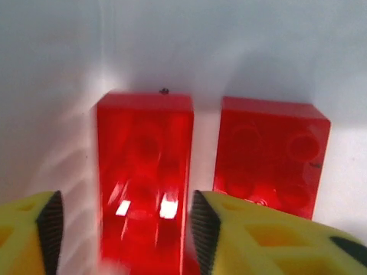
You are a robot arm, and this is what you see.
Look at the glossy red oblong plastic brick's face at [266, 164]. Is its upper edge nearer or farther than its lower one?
Nearer
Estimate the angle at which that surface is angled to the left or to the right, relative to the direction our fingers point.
22° left
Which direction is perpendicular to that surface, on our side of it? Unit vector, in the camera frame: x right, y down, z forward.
(-0.20, 0.33, -0.92)
